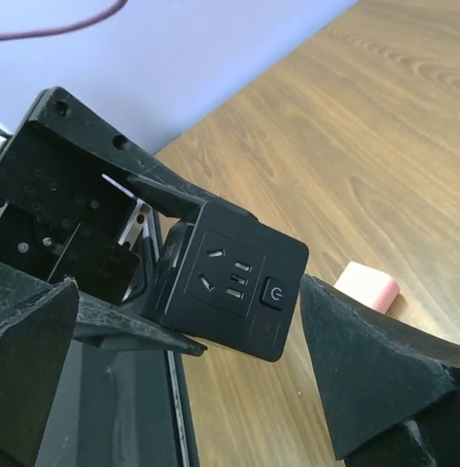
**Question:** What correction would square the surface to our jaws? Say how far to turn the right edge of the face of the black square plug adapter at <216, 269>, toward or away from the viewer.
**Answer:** turn it 14 deg toward the viewer

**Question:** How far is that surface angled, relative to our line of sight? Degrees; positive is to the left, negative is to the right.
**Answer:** -16

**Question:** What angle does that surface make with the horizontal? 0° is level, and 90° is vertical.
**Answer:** 58 deg

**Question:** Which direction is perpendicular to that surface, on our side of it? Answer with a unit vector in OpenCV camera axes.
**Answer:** x=0.31, y=-0.19, z=-0.93

